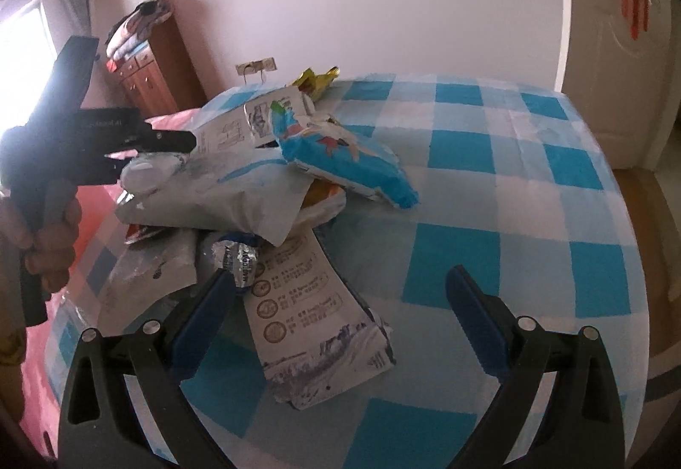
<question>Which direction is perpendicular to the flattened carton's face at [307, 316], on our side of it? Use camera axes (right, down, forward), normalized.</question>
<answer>[-0.28, -0.58, -0.77]</answer>
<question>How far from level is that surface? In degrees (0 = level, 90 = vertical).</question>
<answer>5 degrees</answer>
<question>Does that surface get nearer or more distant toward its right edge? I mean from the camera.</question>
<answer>nearer</answer>
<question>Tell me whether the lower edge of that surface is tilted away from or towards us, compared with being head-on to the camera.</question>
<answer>towards</answer>
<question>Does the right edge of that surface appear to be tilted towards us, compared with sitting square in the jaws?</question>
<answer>yes</answer>
